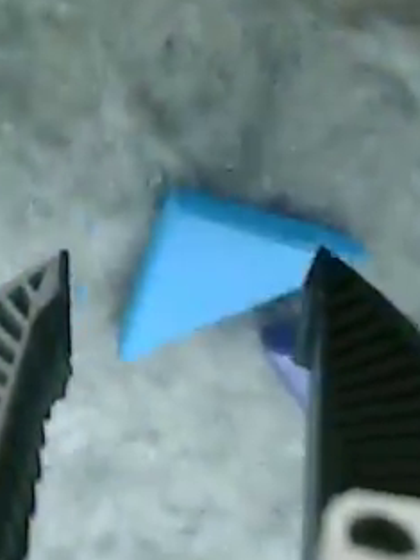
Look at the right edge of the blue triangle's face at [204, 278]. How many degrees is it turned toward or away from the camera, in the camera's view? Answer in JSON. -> {"direction": "away", "degrees": 1}
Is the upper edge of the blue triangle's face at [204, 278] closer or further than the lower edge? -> Closer.
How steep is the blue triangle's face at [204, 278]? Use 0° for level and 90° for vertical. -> 4 degrees.
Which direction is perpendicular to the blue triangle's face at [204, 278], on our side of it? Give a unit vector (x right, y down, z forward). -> [0.02, 0.56, -0.83]
